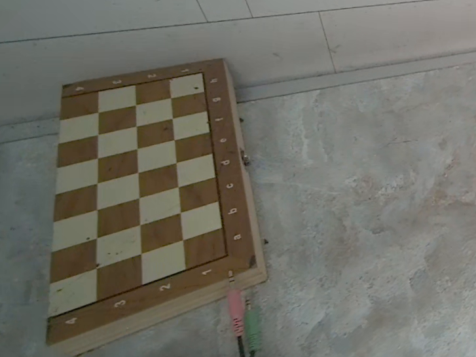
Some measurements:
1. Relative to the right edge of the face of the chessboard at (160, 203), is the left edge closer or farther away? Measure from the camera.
farther away
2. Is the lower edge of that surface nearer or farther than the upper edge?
nearer
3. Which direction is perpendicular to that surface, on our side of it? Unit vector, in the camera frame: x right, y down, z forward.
(-0.30, -0.53, -0.79)
